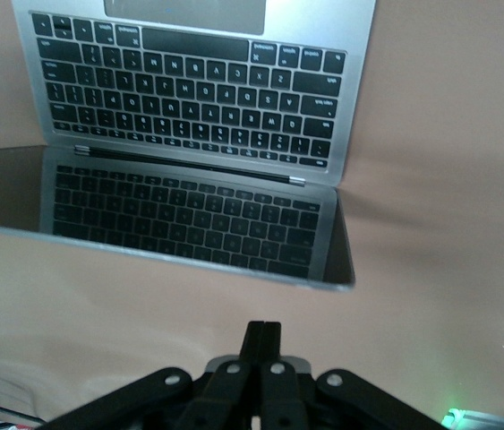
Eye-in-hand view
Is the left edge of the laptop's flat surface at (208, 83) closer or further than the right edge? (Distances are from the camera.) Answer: further
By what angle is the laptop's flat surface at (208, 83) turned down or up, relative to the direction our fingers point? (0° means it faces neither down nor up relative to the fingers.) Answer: 20° down
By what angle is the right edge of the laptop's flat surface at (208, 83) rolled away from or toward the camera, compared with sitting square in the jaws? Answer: 8° toward
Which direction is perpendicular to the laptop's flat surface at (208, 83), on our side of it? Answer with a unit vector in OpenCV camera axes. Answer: x=-0.22, y=0.44, z=-0.87
